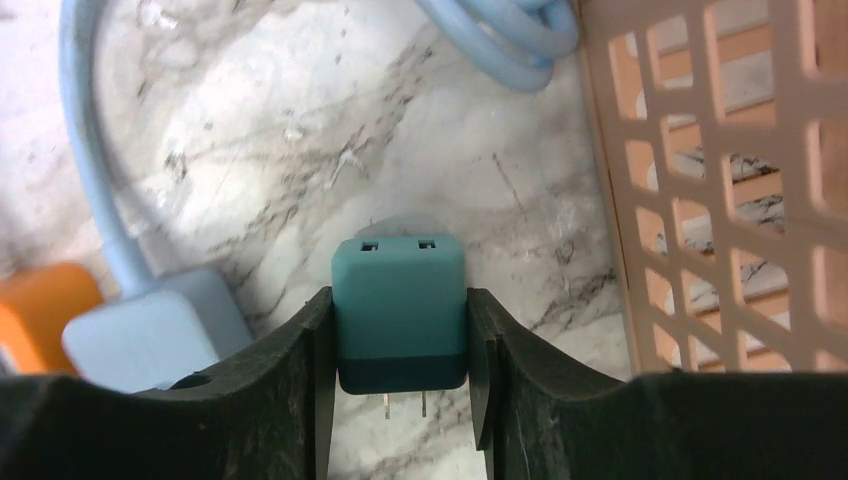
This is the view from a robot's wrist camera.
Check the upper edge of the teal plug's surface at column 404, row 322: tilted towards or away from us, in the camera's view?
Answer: Towards
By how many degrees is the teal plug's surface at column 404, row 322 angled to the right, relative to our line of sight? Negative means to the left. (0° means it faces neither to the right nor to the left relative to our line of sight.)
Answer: 3
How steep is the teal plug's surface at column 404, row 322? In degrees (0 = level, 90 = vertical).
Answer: 12 degrees
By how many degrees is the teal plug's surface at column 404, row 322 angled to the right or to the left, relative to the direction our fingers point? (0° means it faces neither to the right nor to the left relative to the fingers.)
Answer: 7 degrees right
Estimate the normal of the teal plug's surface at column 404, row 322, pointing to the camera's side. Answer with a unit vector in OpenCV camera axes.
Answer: [0.09, 0.10, -0.99]
